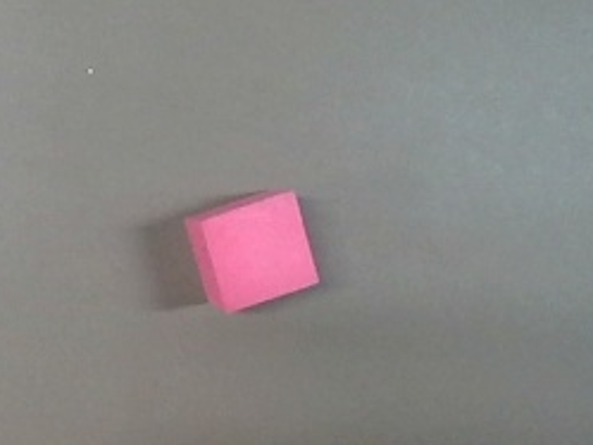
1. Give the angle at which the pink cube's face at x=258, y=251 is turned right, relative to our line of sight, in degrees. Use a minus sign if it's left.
11
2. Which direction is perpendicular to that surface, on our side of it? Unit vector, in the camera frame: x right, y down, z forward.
x=0.23, y=0.06, z=-0.97
